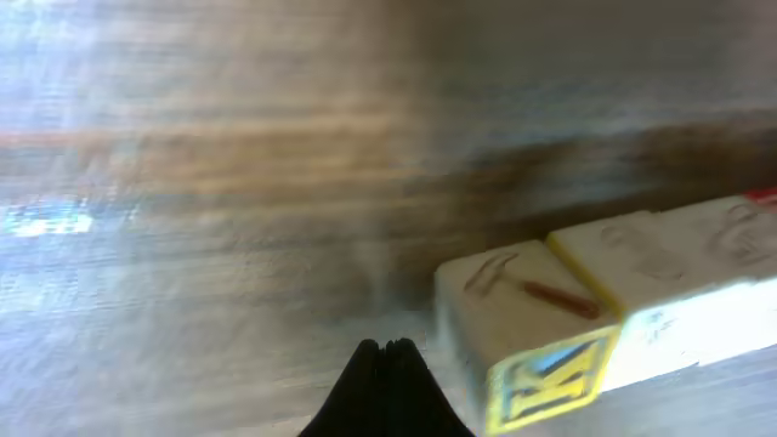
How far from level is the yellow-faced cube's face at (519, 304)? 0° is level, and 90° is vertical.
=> 83 degrees.
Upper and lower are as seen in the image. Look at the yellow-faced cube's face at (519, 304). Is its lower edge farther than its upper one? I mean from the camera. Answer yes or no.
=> No.
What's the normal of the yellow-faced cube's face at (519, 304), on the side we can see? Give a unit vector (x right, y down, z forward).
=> [-0.08, -0.75, -0.66]
